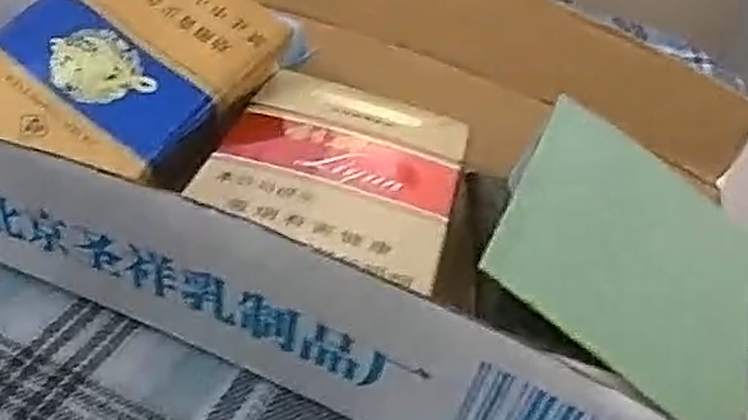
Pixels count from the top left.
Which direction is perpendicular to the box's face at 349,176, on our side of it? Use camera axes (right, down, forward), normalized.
(0.20, -0.79, -0.57)
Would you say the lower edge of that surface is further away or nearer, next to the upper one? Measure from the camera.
nearer
